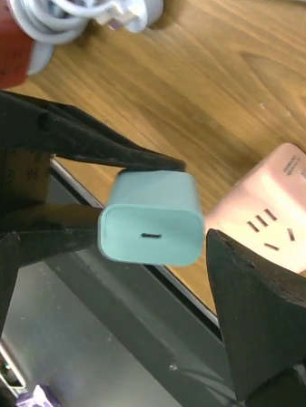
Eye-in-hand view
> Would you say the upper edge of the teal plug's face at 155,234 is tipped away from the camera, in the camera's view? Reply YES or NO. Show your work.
Normal (right, down, forward): (-0.05, 0.41, -0.91)
Result: NO
